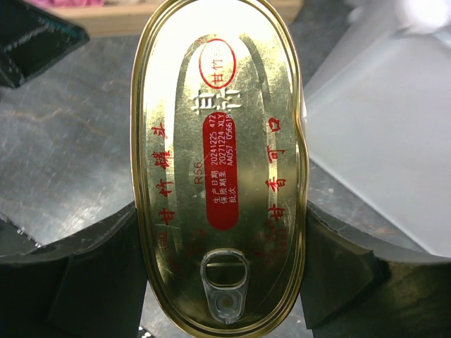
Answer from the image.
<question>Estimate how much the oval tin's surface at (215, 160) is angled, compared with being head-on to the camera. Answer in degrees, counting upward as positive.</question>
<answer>-1</answer>
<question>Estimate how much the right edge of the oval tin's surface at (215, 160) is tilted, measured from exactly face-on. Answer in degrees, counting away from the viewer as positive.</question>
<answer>-4</answer>
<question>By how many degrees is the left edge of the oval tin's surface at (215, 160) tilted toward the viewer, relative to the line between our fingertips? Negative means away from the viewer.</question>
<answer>-3</answer>
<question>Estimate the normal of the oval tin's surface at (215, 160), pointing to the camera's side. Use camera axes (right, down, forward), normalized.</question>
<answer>[-0.04, 0.05, -1.00]</answer>
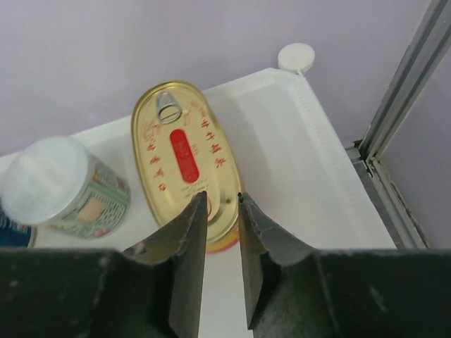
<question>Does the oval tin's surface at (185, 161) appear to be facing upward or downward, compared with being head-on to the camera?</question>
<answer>Up</answer>
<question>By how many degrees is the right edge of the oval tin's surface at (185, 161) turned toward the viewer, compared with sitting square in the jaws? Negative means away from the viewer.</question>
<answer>11</answer>
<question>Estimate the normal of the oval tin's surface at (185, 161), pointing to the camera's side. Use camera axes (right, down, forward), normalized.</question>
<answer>[-0.19, -0.41, -0.89]</answer>
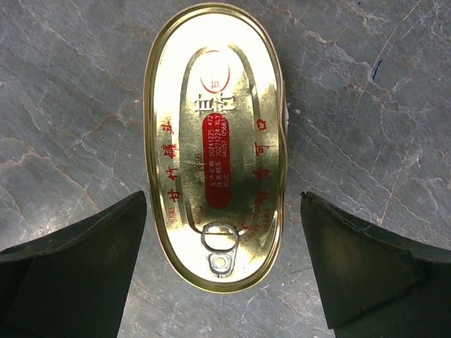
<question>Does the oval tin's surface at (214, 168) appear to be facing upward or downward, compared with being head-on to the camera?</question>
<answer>Down</answer>
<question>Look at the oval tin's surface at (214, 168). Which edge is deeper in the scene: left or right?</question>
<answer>Left</answer>
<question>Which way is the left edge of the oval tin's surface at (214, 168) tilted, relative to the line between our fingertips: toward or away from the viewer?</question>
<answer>Away</answer>
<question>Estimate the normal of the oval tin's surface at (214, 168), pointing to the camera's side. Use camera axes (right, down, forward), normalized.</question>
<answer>[-0.13, 0.22, -0.97]</answer>
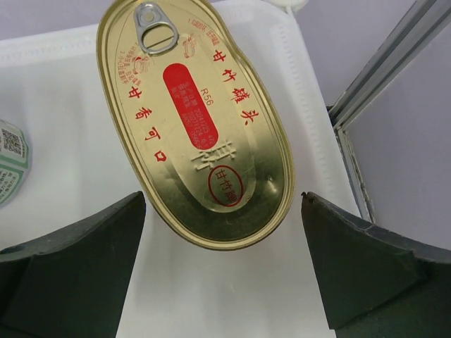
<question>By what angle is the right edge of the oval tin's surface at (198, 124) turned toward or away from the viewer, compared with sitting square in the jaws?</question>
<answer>3° toward</answer>
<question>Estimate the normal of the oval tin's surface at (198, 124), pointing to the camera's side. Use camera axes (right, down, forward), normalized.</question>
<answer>[-0.05, -0.23, -0.97]</answer>
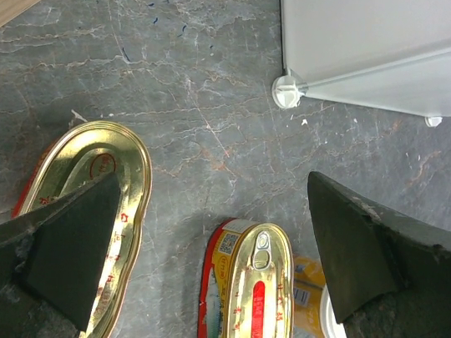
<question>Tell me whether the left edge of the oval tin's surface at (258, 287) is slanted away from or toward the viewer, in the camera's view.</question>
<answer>Toward</answer>
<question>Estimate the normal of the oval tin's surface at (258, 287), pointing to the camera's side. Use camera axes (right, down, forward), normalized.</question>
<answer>[0.60, 0.02, -0.80]</answer>
